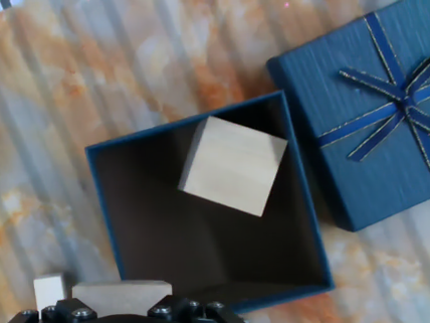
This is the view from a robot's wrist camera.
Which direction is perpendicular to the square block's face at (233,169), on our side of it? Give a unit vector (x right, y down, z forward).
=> (0.14, 0.00, -0.99)
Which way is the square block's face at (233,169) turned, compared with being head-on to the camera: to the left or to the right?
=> Right
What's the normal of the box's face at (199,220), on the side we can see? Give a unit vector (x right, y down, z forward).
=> (0.12, 0.04, -0.99)
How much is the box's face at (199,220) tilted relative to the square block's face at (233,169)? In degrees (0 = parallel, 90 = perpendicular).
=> 2 deg
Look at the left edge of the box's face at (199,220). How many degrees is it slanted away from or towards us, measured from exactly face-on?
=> Towards by 5 deg
